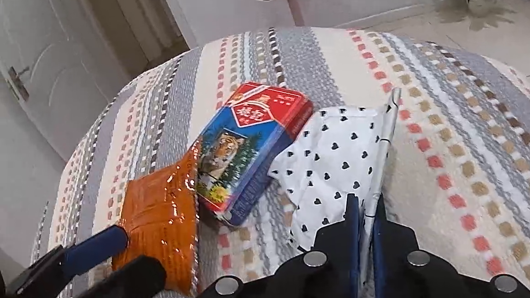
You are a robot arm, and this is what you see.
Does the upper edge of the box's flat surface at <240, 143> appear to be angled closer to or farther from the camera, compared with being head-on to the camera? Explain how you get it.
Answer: Normal (right, down, forward): [-0.42, -0.56, -0.71]
Result: farther from the camera
